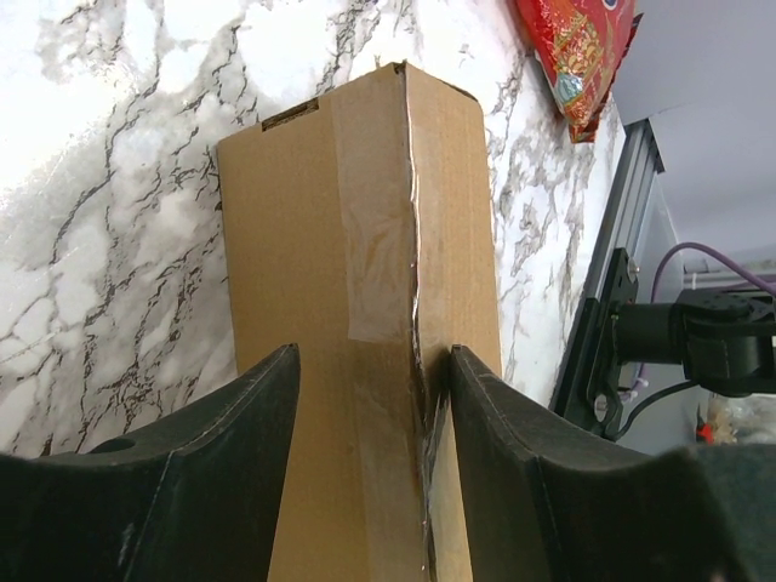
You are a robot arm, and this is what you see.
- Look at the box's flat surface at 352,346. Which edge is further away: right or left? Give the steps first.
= Normal (right, down, forward): x=-0.65, y=0.07, z=-0.76
Result: The left edge.
